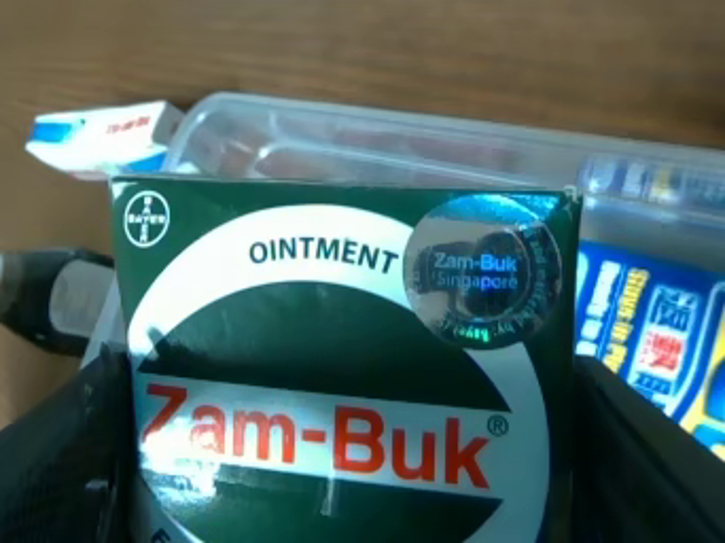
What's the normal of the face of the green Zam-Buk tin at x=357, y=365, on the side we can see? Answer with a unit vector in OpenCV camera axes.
x=-0.16, y=0.11, z=-0.98
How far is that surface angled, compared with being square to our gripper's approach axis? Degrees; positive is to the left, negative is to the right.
11
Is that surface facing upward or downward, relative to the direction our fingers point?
up
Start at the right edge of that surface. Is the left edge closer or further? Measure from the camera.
further
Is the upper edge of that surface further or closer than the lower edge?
closer
